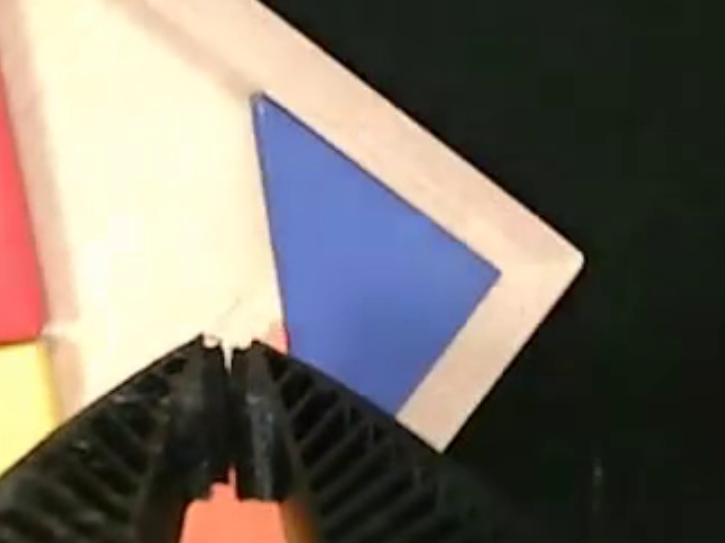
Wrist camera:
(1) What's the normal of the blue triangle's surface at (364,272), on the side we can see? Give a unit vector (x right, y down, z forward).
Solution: [0.14, 0.15, -0.98]
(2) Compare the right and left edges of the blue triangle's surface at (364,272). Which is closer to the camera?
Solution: left
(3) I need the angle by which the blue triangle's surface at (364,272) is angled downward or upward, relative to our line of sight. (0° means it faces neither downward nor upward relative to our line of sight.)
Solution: 9° down
